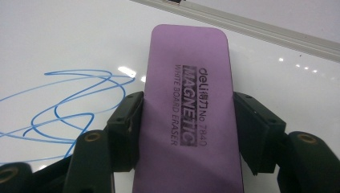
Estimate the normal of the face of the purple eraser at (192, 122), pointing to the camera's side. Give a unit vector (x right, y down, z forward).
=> [-0.05, -0.36, -0.93]
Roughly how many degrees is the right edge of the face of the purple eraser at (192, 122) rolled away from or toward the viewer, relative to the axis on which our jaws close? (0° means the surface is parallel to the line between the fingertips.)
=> 4° toward the viewer
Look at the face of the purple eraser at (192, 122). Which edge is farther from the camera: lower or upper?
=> the upper edge
